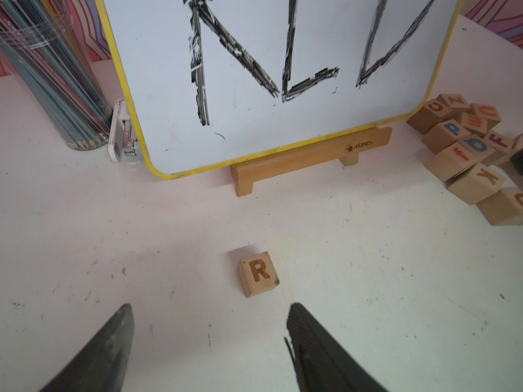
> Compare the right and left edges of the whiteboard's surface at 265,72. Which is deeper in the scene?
right
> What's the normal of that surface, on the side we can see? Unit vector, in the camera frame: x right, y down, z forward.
x=0.44, y=0.51, z=-0.74
